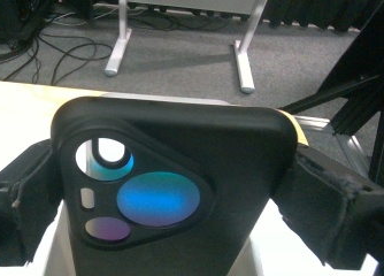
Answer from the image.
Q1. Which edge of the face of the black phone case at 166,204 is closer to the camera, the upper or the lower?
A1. Upper

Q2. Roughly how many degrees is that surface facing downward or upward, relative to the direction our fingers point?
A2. 11 degrees down

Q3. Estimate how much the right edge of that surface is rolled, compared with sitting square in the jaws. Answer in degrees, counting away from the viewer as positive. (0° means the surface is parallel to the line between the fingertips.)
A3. 0

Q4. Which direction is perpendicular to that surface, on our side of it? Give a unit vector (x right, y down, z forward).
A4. x=0.19, y=0.47, z=-0.86

